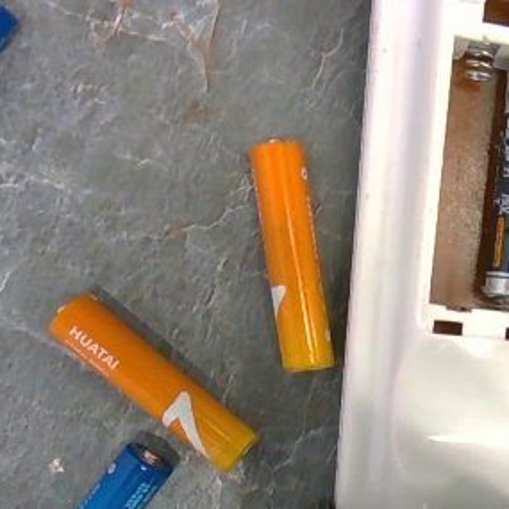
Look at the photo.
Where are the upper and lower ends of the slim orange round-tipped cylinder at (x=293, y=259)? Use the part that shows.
(x=274, y=141) and (x=311, y=369)
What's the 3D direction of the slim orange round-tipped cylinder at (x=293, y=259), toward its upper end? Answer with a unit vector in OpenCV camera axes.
(-0.14, -0.99, 0.05)
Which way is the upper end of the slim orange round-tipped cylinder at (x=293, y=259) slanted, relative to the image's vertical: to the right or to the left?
to the left
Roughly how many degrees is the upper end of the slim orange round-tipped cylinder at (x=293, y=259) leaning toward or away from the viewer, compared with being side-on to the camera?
2° away from the viewer
